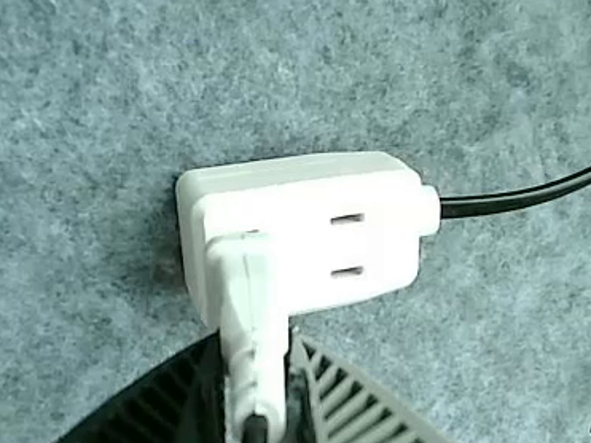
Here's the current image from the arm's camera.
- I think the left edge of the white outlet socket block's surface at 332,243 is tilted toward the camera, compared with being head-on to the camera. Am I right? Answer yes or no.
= yes
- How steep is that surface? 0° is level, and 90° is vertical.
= 2°
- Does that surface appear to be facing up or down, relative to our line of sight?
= down
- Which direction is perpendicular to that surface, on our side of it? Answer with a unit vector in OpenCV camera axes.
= (0.43, 0.29, -0.86)
